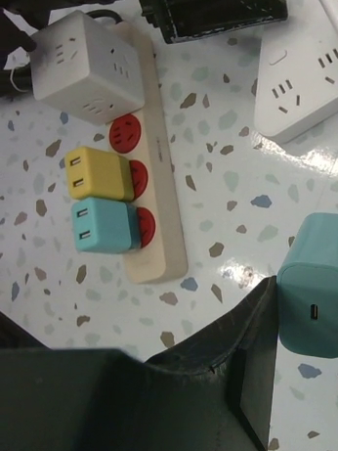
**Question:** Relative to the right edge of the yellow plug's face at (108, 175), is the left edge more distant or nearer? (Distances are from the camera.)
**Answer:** Nearer

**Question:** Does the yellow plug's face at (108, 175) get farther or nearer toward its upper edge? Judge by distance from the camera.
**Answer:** Farther

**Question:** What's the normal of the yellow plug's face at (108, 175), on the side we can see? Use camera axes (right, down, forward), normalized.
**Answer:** x=0.71, y=-0.29, z=-0.65

